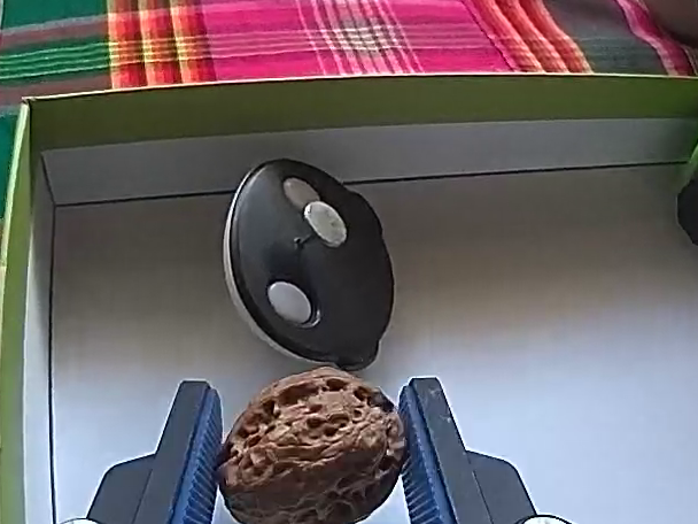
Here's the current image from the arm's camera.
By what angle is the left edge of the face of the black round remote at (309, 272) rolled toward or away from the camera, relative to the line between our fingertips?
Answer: Toward by 32 degrees.
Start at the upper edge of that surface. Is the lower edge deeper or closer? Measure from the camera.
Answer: Closer.
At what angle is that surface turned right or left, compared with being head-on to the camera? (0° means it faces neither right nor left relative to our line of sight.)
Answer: Right by 36 degrees.
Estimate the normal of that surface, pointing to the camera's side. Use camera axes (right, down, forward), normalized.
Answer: (0.58, -0.41, -0.70)
